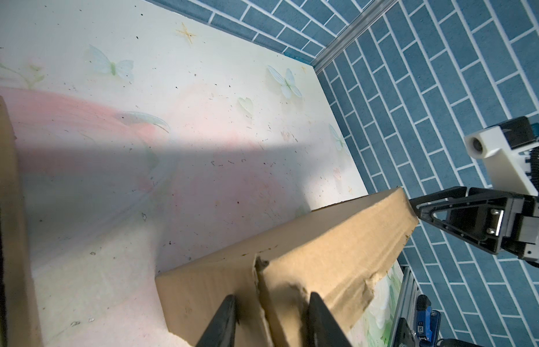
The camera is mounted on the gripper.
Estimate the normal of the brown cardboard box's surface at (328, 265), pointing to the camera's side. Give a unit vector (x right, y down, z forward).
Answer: [0.66, -0.33, -0.68]
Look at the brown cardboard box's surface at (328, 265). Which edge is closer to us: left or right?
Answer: left
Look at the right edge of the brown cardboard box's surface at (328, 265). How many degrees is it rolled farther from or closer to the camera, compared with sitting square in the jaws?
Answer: 41 degrees farther
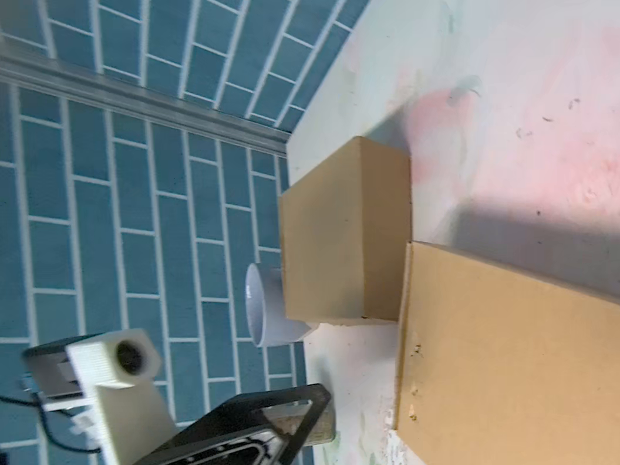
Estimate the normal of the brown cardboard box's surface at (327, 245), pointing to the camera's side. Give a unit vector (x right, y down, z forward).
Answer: [-0.96, -0.08, -0.27]
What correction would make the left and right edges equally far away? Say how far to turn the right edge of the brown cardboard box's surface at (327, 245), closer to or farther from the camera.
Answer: turn it 73 degrees farther from the camera
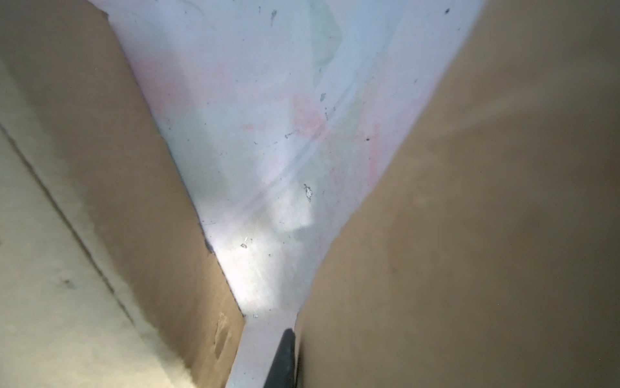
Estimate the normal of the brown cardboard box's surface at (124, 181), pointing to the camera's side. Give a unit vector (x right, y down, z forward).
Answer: [0.97, -0.26, -0.05]
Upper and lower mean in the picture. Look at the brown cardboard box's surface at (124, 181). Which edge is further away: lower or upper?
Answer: upper
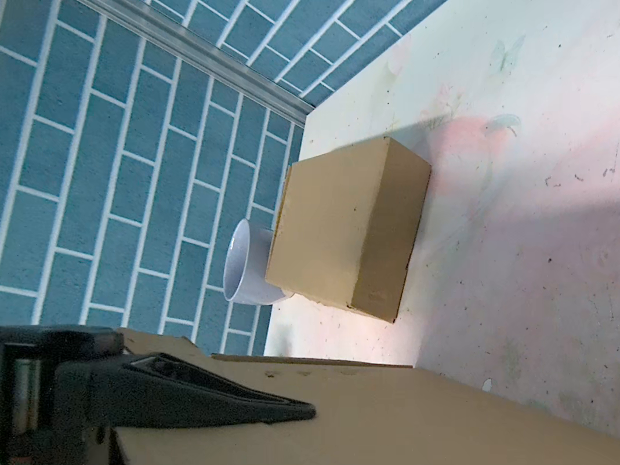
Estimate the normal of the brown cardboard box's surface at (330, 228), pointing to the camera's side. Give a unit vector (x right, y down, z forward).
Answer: [-0.90, -0.29, -0.31]
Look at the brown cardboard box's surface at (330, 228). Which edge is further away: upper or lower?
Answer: upper
